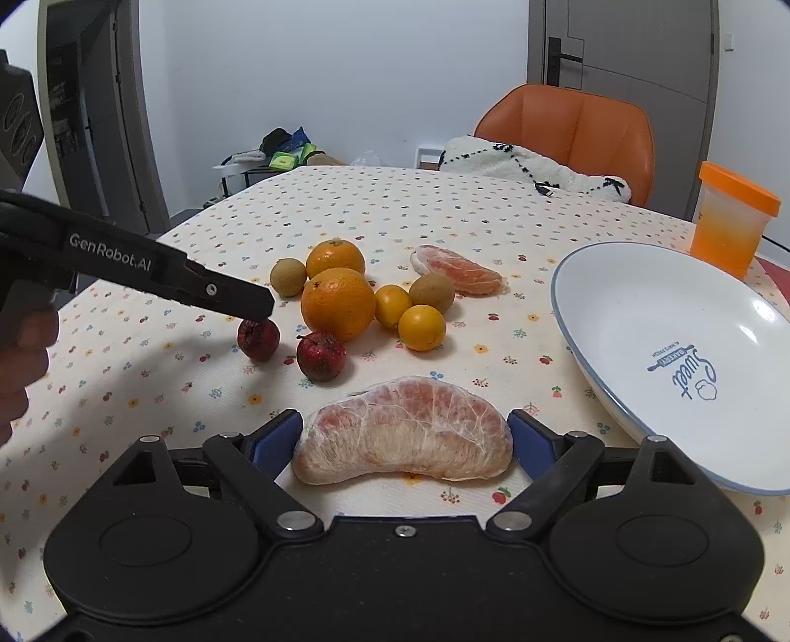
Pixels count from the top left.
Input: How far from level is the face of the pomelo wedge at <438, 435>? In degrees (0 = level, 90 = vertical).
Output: 26 deg
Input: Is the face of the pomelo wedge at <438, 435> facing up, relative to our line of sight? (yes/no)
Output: yes
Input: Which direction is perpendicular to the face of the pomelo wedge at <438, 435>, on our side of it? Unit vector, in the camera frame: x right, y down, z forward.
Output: [-0.08, -0.45, -0.89]
